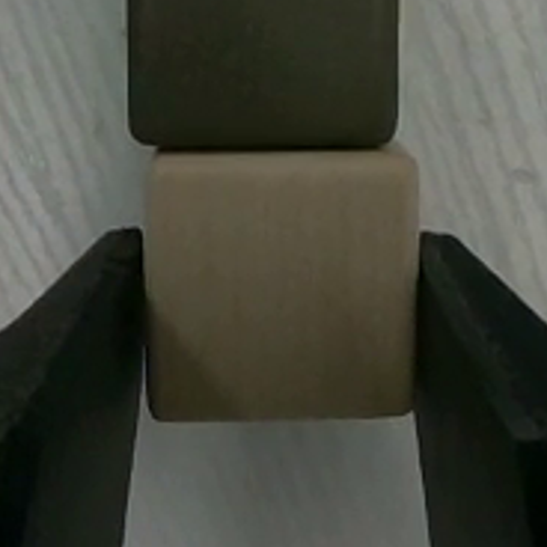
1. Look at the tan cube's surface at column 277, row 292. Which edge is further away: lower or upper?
the lower edge
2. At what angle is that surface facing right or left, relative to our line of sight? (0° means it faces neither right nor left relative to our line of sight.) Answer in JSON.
{"direction": "right", "degrees": 2}
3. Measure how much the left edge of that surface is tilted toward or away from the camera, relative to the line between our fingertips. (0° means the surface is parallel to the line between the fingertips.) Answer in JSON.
{"direction": "toward", "degrees": 3}
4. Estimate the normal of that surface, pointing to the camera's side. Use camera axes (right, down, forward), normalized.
[0.02, 0.28, -0.96]
